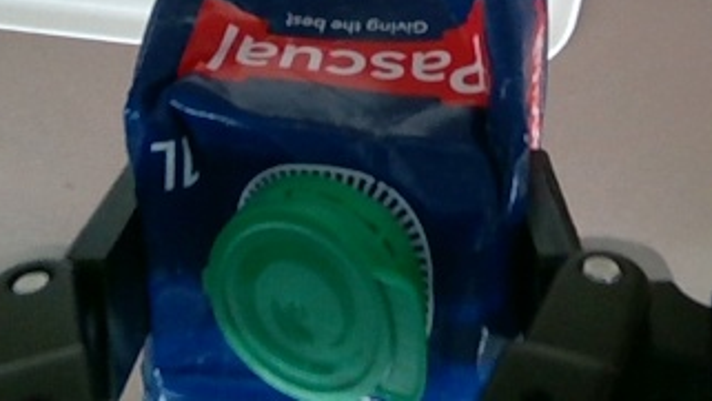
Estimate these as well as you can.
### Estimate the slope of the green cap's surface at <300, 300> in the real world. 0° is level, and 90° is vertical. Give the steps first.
Normal (right, down, forward): (-0.25, 0.52, -0.82)
Up: (-0.07, 0.76, -0.65)
Result: 20 degrees.

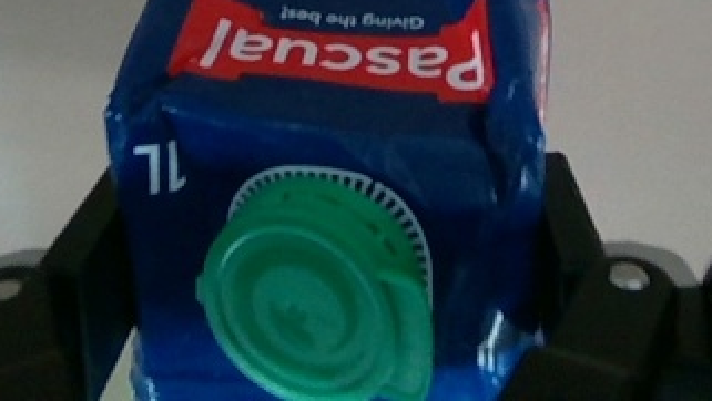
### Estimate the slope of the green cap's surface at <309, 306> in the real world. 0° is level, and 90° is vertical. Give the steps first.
Normal (right, down, forward): (-0.20, 0.60, -0.77)
Up: (-0.11, 0.75, -0.66)
Result: 12 degrees.

